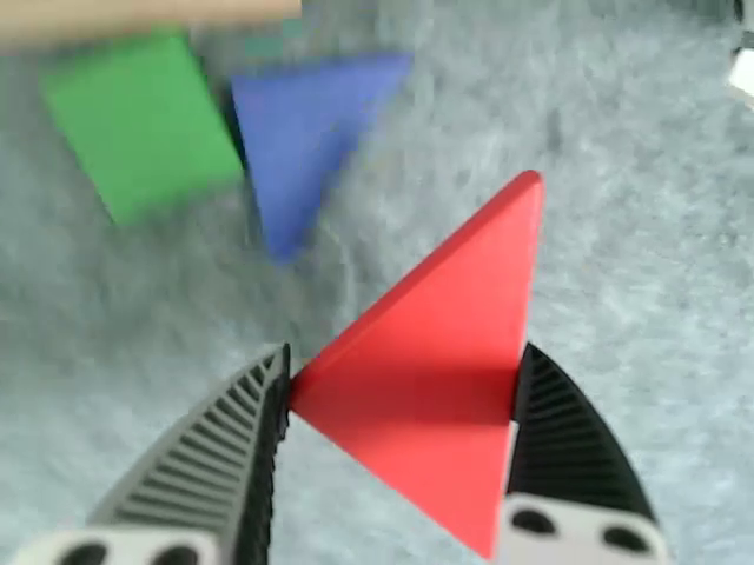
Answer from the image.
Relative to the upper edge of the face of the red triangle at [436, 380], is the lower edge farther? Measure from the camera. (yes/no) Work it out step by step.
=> Normal (right, down, forward): x=0.05, y=0.39, z=-0.92
Result: Yes.
